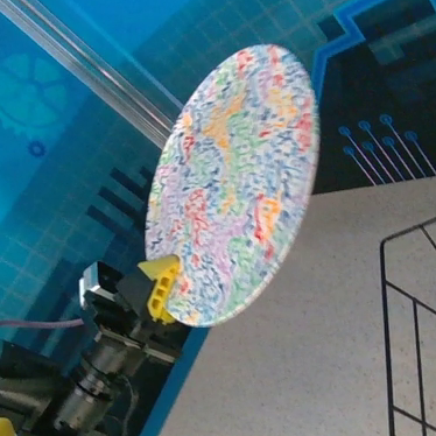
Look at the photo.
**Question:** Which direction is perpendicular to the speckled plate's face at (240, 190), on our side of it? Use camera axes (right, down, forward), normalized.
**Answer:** x=-0.82, y=-0.20, z=-0.53

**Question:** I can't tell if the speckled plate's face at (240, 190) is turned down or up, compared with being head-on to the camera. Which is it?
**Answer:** Up

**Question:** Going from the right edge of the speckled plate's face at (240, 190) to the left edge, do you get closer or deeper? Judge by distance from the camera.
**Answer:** Deeper

